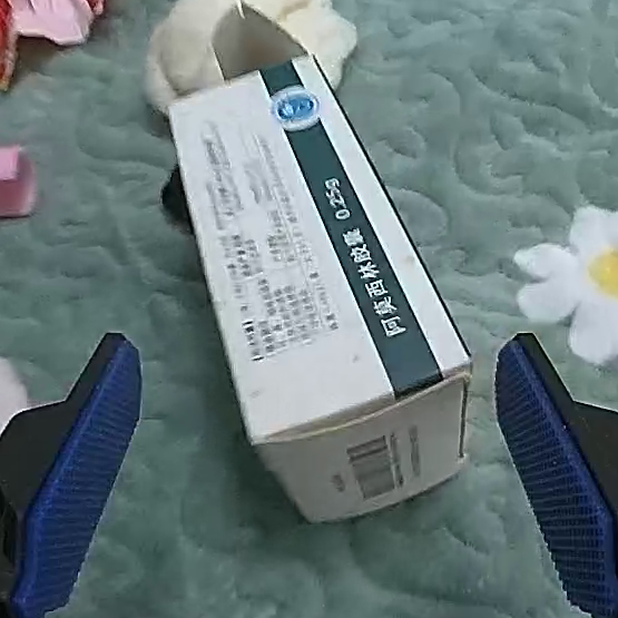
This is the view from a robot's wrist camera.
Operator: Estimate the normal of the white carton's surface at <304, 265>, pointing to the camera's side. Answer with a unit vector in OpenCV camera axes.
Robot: [-0.19, -0.50, -0.84]
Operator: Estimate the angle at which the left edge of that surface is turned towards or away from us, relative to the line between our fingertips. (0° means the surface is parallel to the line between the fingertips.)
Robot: Away by 11 degrees
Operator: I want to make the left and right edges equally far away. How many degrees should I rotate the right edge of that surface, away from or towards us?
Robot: Turn it away from us by 13 degrees
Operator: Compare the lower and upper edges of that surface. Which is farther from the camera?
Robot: Upper
